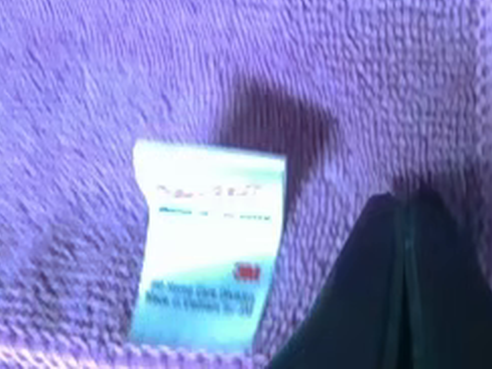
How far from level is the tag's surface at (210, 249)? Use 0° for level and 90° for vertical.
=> 2 deg
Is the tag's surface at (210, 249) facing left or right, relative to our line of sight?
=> left
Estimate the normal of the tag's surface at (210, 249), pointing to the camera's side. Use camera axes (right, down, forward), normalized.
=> x=-0.41, y=0.01, z=-0.91
